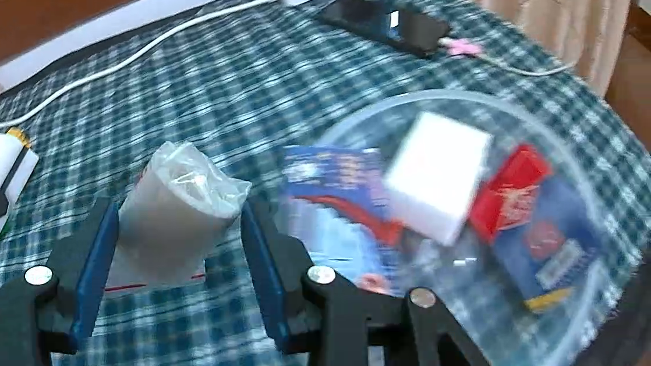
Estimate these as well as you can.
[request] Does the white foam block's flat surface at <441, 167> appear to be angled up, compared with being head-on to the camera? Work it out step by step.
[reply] Normal (right, down, forward): x=0.00, y=-0.65, z=-0.76
Result: Yep
